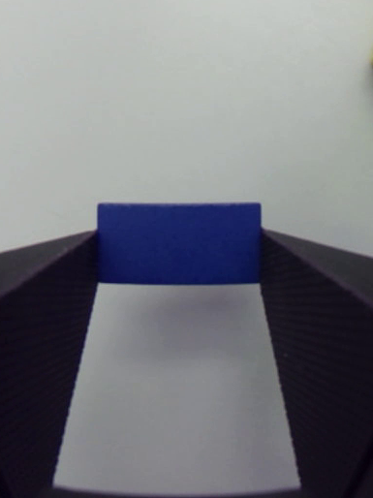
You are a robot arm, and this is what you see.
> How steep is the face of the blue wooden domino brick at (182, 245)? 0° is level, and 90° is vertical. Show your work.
Normal (right, down, forward): [-0.02, 0.07, -1.00]
Up: [-0.21, 0.12, -0.97]
Result: 12 deg.
